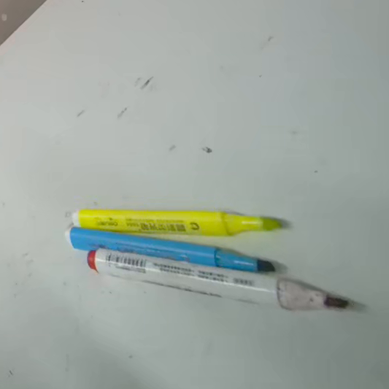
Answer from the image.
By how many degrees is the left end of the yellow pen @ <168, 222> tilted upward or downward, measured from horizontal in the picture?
2 degrees up
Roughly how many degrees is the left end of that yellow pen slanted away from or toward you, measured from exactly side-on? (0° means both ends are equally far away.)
18 degrees away
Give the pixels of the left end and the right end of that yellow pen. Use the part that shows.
<70, 219> and <286, 226>
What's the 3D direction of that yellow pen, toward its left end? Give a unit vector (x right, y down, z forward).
x=-0.96, y=0.08, z=0.27
